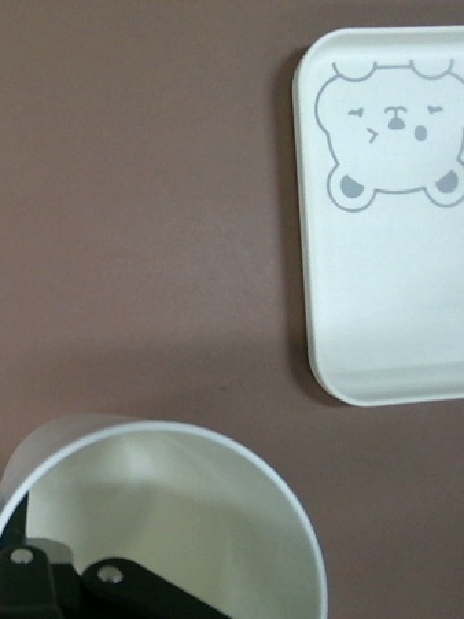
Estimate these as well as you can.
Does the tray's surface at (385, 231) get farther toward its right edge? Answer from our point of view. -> yes
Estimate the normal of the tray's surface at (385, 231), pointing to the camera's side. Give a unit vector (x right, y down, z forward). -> x=0.44, y=-0.04, z=-0.90
